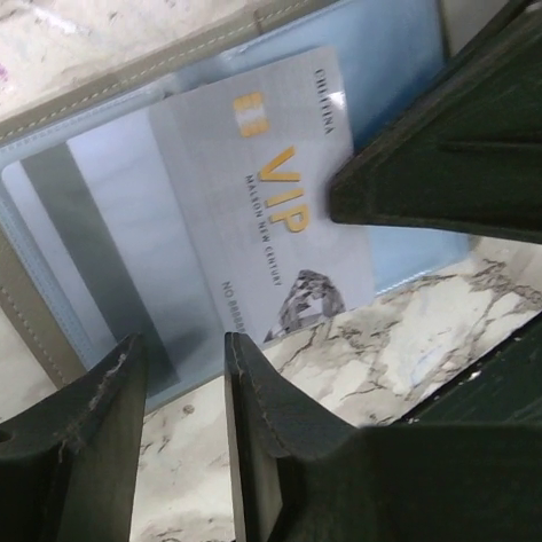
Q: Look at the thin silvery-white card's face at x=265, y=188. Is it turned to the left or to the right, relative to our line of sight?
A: To the right
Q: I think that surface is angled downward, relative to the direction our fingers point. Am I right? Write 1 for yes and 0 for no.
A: 0
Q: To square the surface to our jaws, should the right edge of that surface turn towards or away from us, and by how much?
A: Turn it 12 degrees towards us
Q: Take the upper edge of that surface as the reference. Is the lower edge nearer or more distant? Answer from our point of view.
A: More distant
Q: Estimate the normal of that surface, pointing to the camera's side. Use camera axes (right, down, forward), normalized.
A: [0.32, 0.40, -0.86]
